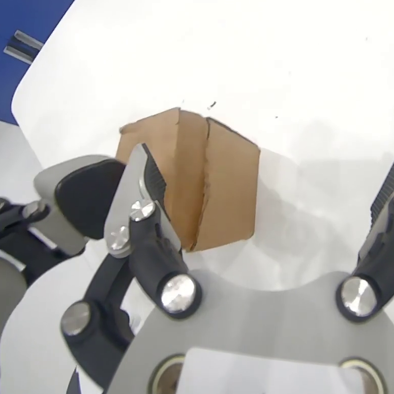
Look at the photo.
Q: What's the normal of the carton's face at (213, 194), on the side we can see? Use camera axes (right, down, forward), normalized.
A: (0.70, 0.11, -0.70)
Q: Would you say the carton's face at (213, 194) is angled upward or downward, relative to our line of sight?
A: downward
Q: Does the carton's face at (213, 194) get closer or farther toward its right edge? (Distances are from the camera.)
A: farther
